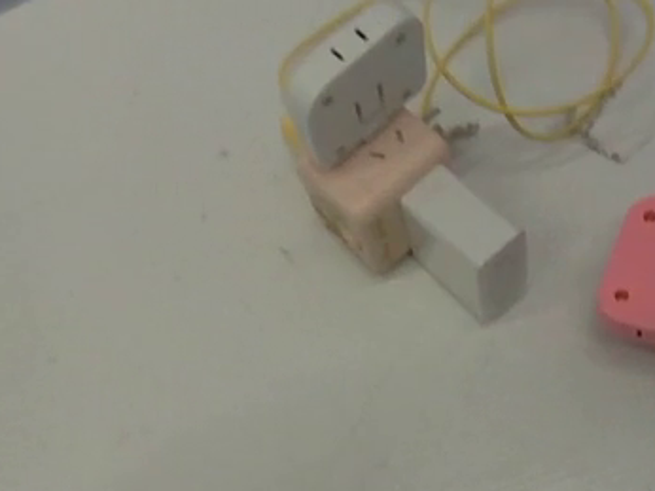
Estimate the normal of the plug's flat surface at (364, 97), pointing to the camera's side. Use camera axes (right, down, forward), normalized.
(0.60, 0.62, -0.51)
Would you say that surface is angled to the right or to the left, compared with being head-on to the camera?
to the right
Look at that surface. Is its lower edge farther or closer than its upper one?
farther
